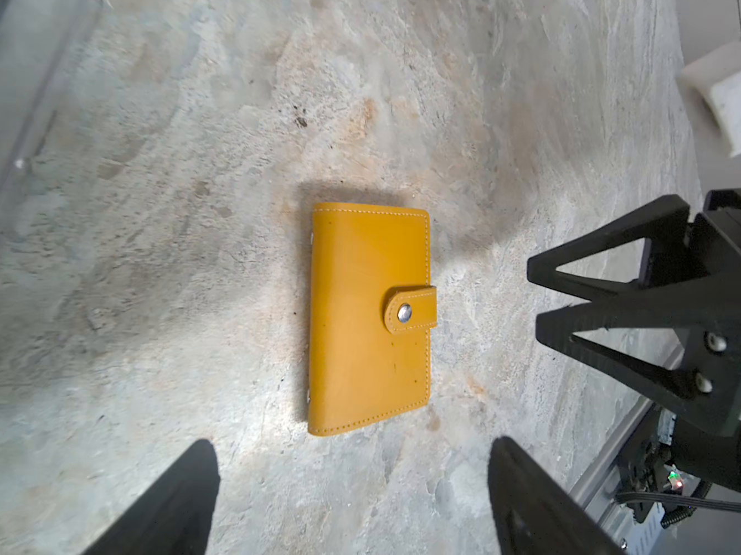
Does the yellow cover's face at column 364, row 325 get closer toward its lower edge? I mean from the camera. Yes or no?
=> No
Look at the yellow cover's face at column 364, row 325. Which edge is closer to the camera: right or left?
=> Left
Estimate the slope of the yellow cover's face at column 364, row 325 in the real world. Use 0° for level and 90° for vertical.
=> 2 degrees
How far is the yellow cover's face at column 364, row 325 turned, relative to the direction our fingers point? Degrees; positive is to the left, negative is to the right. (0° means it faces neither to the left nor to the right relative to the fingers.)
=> -34
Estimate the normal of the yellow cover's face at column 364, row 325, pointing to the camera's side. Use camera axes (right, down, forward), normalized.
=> x=0.57, y=0.08, z=-0.82
